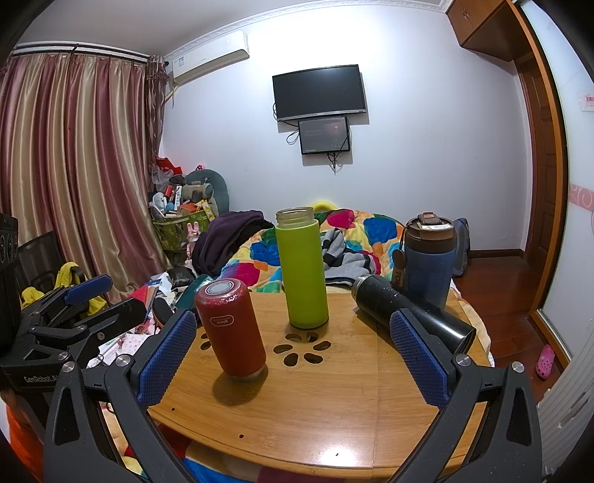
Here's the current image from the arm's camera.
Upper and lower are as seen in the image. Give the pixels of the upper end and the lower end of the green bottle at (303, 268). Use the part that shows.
(295, 208) and (311, 328)
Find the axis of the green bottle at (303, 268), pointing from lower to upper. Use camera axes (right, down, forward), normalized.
(-0.13, -0.95, -0.27)
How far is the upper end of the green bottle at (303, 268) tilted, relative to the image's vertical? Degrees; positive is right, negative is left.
-7
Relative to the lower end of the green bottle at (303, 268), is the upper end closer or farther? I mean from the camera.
Closer
